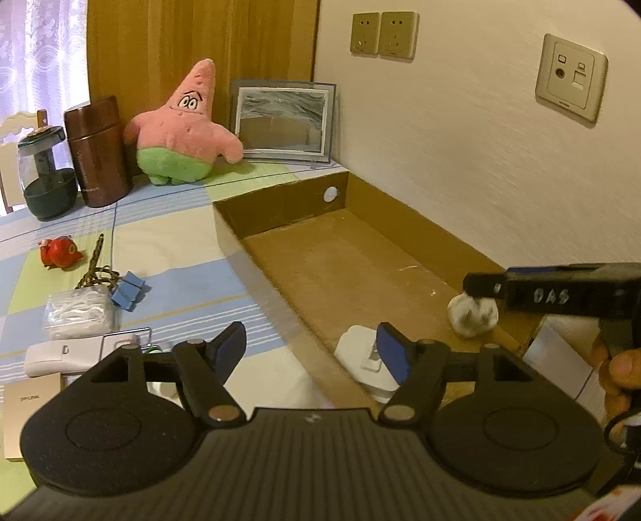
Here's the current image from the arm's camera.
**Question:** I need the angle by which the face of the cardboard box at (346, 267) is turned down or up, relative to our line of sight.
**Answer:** up by 49°

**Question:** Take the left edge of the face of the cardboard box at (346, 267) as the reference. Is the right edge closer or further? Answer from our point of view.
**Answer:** further

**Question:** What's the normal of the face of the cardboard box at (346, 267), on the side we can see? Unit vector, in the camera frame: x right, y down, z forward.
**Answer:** (0.08, -0.77, -0.64)

